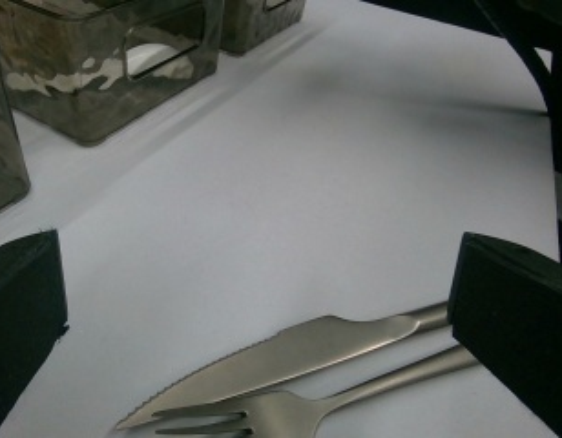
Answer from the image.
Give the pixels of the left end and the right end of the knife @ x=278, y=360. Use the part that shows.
x=113, y=413 and x=447, y=305
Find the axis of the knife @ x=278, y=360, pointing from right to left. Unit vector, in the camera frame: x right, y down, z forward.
(-0.87, 0.17, -0.46)
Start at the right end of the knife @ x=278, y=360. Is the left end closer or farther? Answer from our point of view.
Closer
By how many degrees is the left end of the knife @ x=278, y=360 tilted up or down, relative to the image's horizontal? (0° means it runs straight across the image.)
Down by 18°
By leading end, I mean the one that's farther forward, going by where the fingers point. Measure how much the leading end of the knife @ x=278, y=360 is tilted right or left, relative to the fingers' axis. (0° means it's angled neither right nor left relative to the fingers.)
Right by 69°
